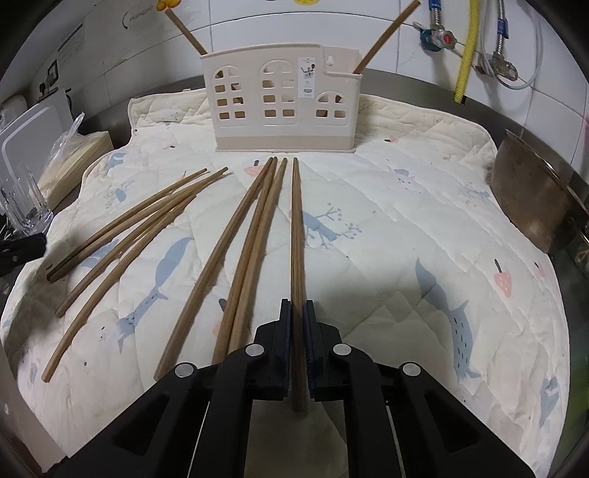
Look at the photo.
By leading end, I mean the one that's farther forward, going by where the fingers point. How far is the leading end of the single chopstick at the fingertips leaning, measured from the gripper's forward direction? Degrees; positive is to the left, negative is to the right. 0
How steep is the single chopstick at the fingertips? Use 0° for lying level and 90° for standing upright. 0 degrees
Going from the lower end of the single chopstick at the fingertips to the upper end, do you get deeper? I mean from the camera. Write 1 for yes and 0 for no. 1
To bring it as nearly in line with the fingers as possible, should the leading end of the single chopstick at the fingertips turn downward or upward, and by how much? Turn it down by 34 degrees
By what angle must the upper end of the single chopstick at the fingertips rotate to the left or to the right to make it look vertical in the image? Turn it right by 1 degree
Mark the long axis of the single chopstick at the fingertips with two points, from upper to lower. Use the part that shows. (x=296, y=157) and (x=298, y=411)
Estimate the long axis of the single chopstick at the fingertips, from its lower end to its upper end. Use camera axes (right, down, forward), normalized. x=0.00, y=-0.72, z=0.70
